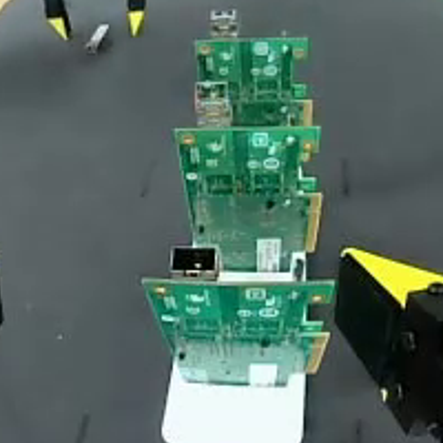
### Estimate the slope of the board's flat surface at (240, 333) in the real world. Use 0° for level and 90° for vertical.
90 deg

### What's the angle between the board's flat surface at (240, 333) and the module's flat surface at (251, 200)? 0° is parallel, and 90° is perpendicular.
2 deg

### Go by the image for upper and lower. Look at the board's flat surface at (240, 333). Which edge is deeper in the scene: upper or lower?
Lower

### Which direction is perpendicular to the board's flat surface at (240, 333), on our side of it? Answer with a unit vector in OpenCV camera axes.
(-0.10, 0.81, -0.58)

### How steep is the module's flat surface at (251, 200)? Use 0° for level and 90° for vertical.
89 deg

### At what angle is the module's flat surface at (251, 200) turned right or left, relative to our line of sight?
Left by 7 deg

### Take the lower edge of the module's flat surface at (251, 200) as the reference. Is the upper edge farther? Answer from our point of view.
No

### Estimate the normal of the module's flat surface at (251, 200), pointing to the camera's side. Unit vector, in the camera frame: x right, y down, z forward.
(-0.12, 0.80, -0.59)

